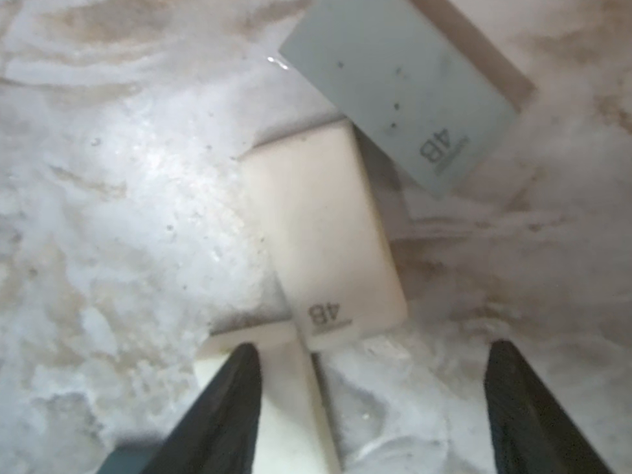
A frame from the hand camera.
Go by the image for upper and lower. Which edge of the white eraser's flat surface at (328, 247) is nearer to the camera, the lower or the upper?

Upper

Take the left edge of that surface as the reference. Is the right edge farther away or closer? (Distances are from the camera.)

Closer

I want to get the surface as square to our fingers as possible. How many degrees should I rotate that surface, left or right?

Turn it right by 3 degrees

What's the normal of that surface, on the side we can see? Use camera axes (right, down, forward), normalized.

[-0.18, 0.40, -0.90]

